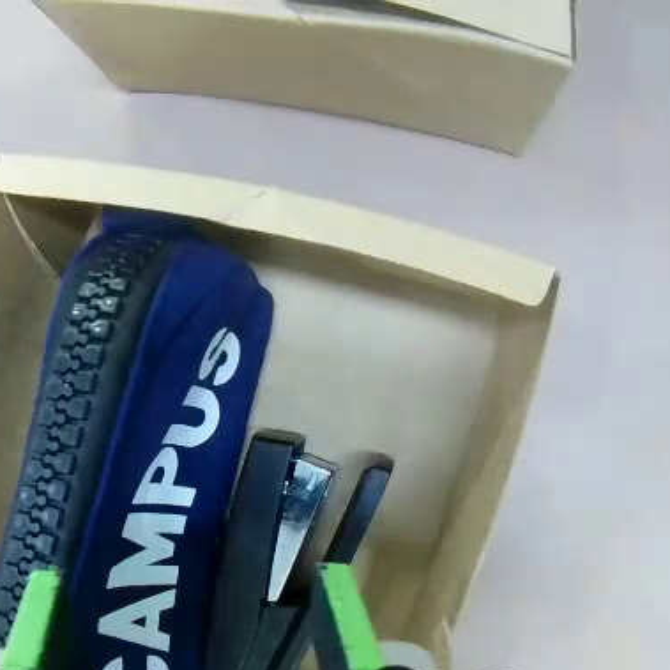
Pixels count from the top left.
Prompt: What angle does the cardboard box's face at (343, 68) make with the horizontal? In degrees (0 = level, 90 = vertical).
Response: 88°.

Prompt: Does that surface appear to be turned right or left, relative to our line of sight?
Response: Left.

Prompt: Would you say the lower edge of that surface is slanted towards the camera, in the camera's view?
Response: No.

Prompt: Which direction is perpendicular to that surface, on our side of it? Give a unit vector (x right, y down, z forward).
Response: [-0.22, 0.98, -0.03]

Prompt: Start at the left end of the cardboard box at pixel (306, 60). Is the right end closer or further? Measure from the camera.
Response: Closer.

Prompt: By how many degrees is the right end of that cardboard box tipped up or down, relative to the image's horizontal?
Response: 6° down.

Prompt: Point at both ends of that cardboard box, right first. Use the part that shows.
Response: (568, 111) and (40, 53)

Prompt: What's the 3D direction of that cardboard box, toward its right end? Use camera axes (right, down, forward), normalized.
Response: [0.97, 0.21, -0.10]

